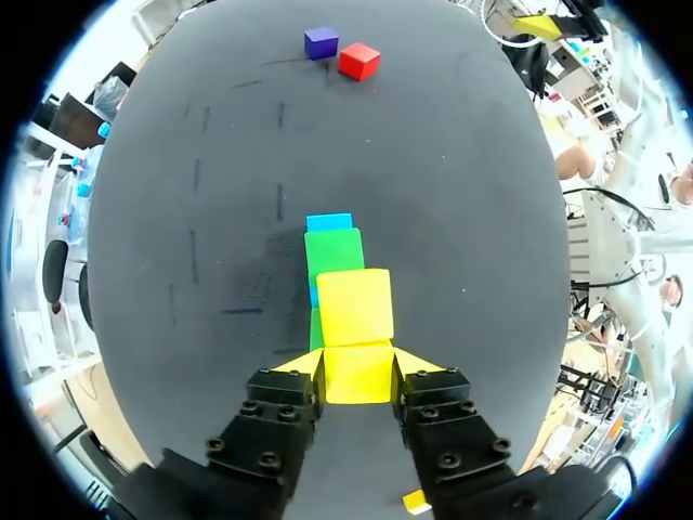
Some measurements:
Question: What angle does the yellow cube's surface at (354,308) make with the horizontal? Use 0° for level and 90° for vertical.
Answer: 3°

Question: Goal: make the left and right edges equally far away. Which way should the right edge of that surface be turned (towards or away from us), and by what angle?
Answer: Turn it towards us by 7°

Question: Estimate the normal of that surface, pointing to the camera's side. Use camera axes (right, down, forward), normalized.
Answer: (0.08, 0.02, -1.00)

